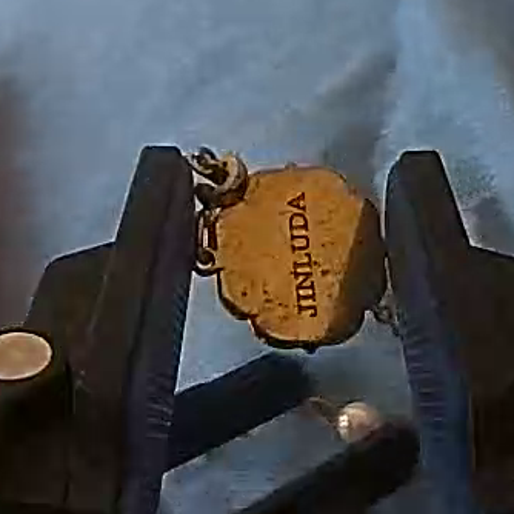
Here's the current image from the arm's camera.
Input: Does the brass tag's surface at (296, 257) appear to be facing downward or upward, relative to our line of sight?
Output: Upward
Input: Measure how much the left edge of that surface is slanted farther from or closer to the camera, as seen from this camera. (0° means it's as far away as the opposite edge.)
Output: Farther from the camera by 4 degrees
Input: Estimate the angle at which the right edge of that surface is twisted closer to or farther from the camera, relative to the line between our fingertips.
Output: Closer to the camera by 5 degrees
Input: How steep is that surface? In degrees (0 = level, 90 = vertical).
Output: 32 degrees
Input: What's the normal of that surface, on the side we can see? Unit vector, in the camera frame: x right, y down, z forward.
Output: x=-0.10, y=-0.35, z=-0.93
